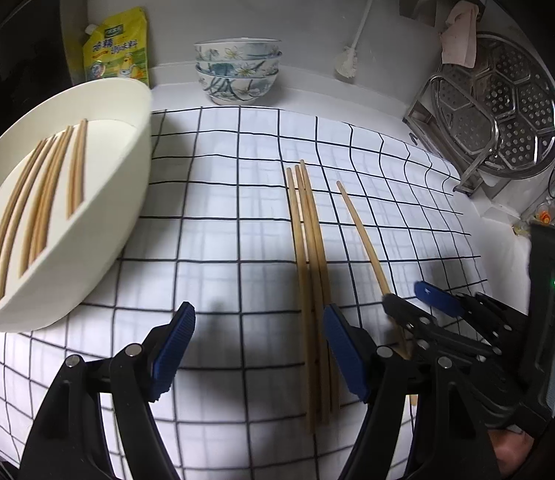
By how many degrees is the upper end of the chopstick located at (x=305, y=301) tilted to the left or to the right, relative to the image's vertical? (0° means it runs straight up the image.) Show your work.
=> Ends: upper (x=287, y=168); lower (x=313, y=433)
Result: 6 degrees to the left
